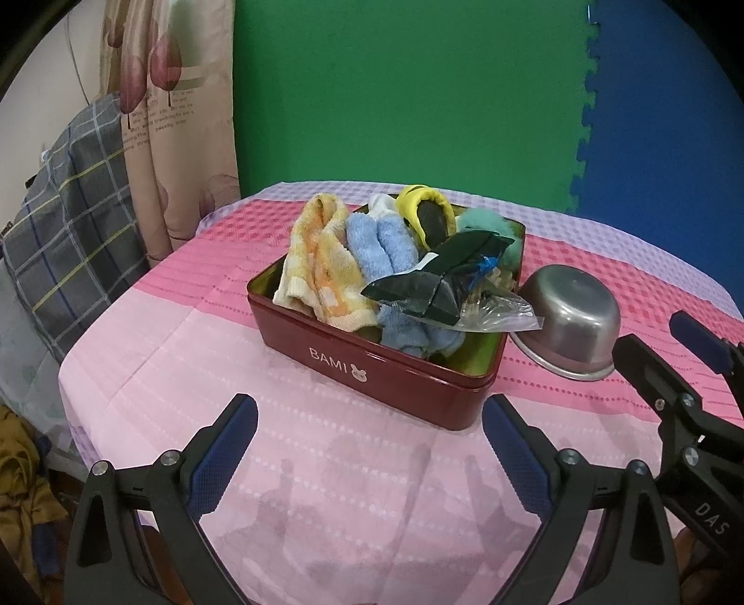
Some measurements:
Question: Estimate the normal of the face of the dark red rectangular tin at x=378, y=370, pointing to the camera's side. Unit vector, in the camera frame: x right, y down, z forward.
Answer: [-0.48, 0.53, -0.69]

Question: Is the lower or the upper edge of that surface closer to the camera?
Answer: Upper.

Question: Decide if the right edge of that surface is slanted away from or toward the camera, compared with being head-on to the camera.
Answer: Toward.

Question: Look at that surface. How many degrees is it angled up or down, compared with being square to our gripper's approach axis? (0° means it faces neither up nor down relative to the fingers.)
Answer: Down by 25°.

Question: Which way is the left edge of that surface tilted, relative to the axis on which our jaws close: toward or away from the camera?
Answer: Away.

